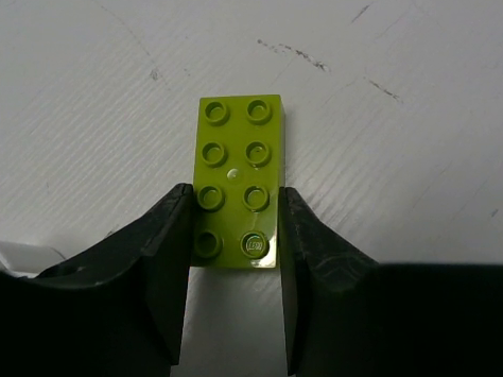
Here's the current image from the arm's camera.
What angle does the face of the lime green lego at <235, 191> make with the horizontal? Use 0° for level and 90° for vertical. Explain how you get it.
Normal (right, down, forward): x=-0.12, y=-0.21, z=-0.97
Up: x=-0.14, y=-0.20, z=-0.97
Result: 1°.
